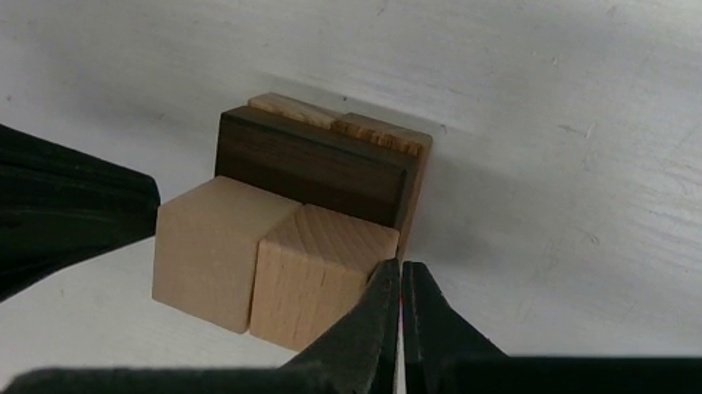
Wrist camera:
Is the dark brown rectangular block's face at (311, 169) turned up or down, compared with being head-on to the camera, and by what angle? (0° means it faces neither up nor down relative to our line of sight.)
Down by 13 degrees
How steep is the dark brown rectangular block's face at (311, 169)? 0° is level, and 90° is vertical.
4 degrees
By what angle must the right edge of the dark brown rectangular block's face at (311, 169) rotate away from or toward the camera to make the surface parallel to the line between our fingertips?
Turn it away from the camera by 14 degrees
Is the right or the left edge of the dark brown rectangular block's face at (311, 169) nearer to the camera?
Right
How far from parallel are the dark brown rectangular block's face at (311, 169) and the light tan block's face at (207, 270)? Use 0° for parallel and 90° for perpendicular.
2 degrees
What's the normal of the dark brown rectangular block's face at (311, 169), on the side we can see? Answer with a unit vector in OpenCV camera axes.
x=-0.33, y=0.25, z=-0.91
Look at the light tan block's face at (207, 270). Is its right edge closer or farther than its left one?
Closer
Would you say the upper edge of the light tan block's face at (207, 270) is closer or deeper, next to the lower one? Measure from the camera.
Closer
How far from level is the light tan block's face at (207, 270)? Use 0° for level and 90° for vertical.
5 degrees
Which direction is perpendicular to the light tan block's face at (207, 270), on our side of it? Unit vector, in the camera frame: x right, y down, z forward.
x=-0.37, y=0.23, z=-0.90
